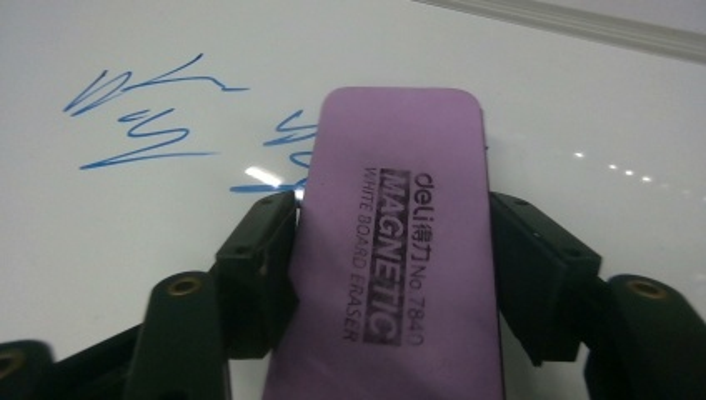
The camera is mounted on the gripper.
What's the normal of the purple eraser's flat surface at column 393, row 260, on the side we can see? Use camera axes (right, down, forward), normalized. (-0.08, -0.40, -0.91)
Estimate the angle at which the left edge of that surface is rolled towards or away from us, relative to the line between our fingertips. 5 degrees away
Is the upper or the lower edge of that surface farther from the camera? Upper
